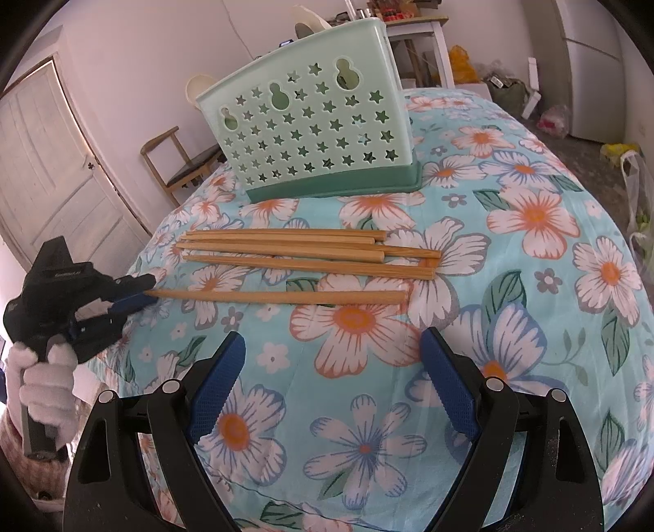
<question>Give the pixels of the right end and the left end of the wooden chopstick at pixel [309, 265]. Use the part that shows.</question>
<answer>[434, 274] and [184, 257]</answer>
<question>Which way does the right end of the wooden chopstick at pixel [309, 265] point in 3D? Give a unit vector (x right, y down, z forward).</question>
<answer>x=0.89, y=0.06, z=-0.45</answer>
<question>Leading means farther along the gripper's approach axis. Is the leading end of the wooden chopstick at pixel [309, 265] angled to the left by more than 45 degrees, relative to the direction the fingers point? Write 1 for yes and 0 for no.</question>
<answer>1</answer>
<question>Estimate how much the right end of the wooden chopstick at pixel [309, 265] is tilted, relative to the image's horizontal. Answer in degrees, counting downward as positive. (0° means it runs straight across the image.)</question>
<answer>4</answer>
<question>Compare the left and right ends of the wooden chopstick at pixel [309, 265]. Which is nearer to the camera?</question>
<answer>right</answer>
